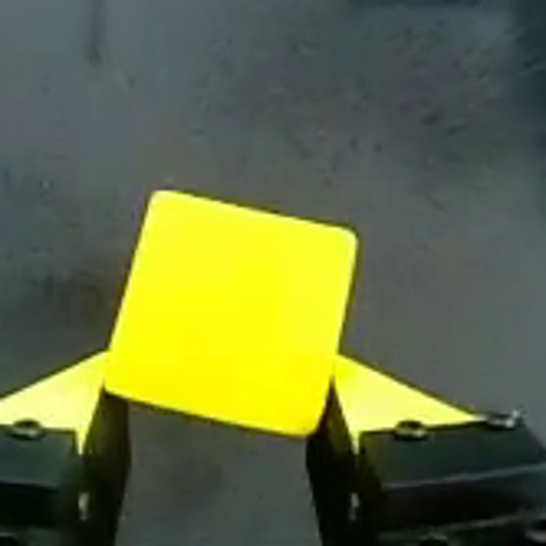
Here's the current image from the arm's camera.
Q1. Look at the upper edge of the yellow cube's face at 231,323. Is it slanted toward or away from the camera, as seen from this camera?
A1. Away.

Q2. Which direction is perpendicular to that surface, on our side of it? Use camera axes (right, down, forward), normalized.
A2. x=0.04, y=-0.22, z=-0.97

